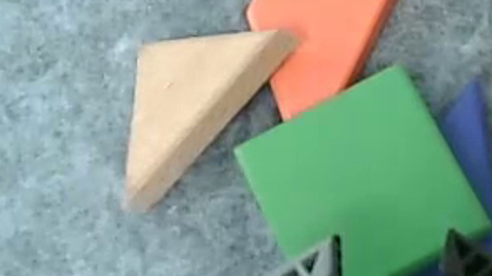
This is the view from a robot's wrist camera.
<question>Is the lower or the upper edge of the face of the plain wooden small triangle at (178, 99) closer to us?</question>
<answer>The lower edge.</answer>
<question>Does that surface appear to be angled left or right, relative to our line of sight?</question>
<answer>Left.</answer>
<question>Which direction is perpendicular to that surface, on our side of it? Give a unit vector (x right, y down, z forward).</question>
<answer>x=-0.51, y=-0.29, z=-0.81</answer>
